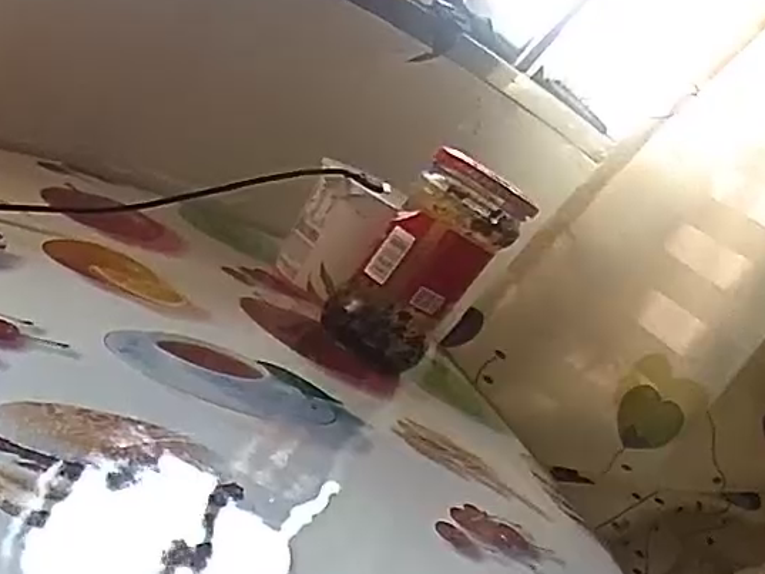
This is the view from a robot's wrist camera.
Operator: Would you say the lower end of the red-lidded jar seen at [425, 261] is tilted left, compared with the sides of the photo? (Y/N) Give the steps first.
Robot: Ends: lower [362, 357]; upper [490, 169]
Result: Y
